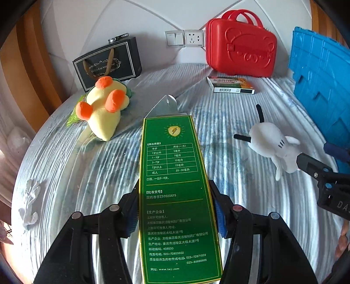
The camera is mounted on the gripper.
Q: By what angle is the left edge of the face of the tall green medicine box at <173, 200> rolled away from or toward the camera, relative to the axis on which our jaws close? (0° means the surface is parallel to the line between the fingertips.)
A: Away by 3°
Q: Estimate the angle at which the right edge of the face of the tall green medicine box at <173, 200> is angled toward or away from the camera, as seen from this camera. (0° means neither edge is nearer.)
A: Toward by 2°
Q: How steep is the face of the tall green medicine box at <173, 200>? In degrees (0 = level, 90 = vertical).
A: 3°
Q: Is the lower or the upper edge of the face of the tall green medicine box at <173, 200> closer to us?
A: Lower
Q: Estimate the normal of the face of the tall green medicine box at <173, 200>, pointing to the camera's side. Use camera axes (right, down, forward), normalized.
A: [-0.03, -0.64, -0.77]
